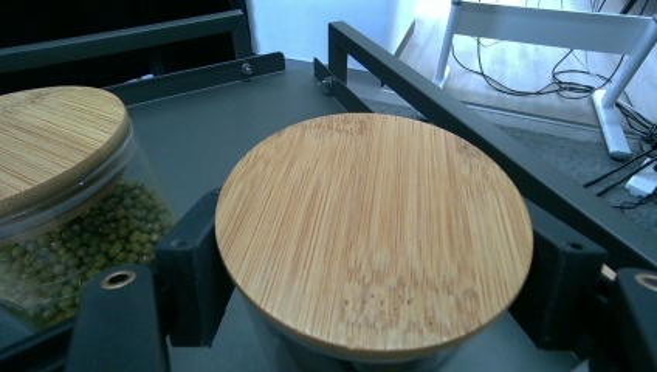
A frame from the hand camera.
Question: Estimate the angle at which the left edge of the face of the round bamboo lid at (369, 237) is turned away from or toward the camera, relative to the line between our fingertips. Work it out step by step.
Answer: Normal (right, down, forward): (0.00, -0.71, -0.70)
Line between the fingertips: (1.00, 0.01, 0.01)
Result: 1° away

